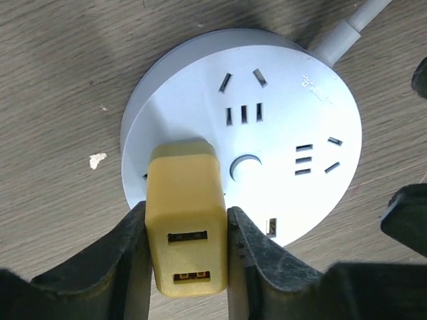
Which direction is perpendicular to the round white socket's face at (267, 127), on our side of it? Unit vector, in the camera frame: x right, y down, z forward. (0.17, 0.47, -0.87)
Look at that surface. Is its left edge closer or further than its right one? closer
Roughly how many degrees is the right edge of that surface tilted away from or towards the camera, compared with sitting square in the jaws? away from the camera by 7°
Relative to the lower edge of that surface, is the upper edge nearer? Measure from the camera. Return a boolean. true
